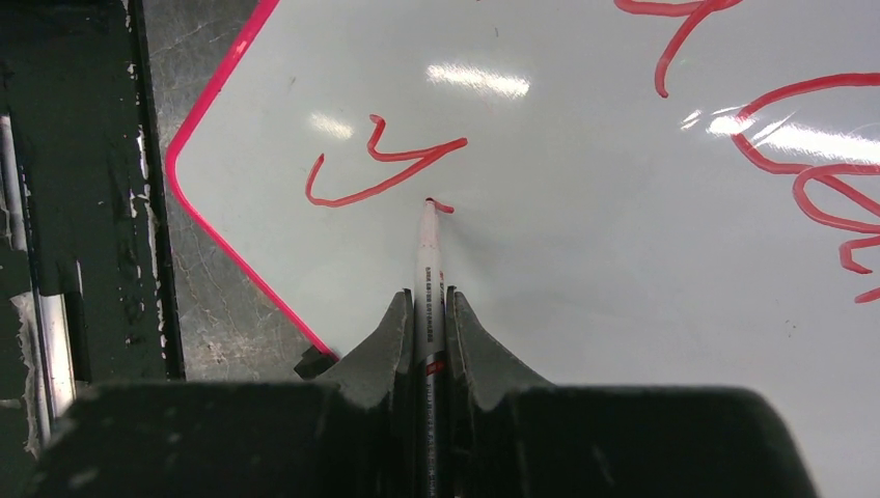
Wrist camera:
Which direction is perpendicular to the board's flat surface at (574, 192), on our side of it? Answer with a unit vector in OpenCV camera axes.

(-0.30, 0.46, -0.84)

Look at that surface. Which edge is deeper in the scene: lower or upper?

lower

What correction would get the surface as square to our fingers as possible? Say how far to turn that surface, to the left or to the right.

turn it right by 19°

